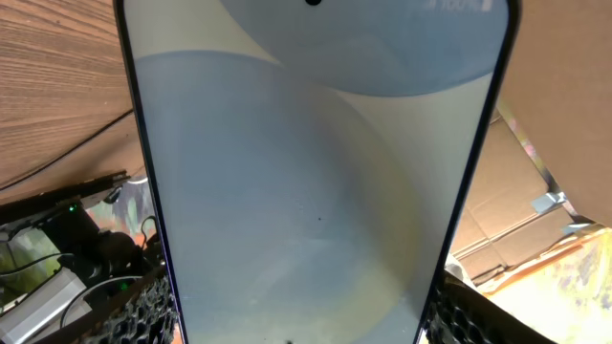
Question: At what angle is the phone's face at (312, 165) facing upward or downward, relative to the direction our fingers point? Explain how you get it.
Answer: Normal (right, down, forward): x=-0.04, y=0.39, z=-0.92
Fingers: x=0.01, y=-0.44, z=0.90
Result: Upward by 3 degrees.

